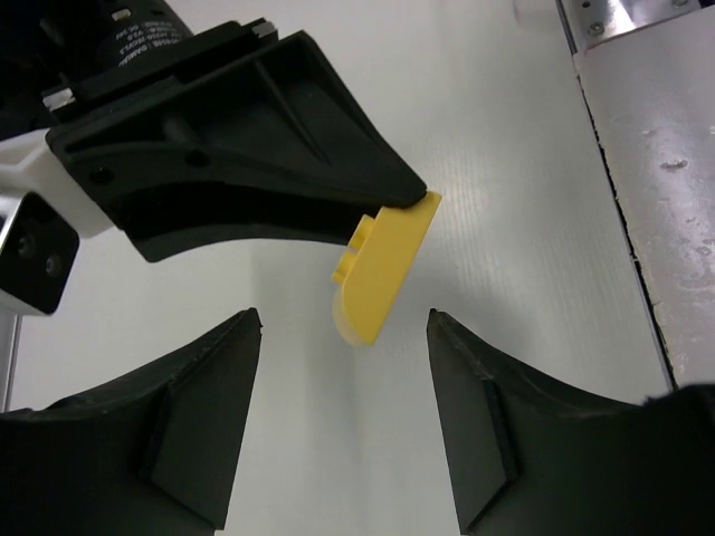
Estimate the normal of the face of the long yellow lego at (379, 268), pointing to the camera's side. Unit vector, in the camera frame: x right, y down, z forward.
x=0.09, y=-0.22, z=-0.97

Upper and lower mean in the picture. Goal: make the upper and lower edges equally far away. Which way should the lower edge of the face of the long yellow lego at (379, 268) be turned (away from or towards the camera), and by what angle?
Turn it 13 deg away from the camera.

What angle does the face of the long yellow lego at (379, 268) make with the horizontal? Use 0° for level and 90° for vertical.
29 deg.

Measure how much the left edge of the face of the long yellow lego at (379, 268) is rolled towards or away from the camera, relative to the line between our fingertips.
6 deg towards.

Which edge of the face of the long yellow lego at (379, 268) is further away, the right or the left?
Right.

